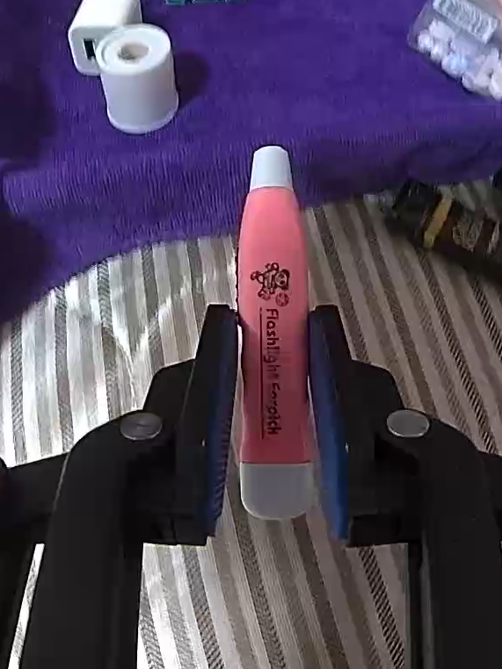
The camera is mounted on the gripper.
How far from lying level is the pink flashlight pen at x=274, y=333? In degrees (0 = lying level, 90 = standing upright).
17 degrees

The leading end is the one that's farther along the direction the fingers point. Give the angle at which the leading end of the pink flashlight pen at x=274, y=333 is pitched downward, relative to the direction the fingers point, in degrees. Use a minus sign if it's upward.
-55

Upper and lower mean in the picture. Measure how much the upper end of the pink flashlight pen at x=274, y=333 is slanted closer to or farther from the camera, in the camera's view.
5 degrees farther from the camera

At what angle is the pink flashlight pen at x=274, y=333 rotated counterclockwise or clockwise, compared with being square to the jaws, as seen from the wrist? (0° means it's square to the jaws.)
2 degrees counterclockwise

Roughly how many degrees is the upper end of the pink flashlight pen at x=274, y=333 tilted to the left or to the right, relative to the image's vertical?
1 degree to the left

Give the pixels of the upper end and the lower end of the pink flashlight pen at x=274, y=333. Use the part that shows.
x=269, y=146 and x=278, y=518

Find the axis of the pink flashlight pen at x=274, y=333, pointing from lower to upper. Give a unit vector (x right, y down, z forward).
[-0.01, -1.00, 0.07]

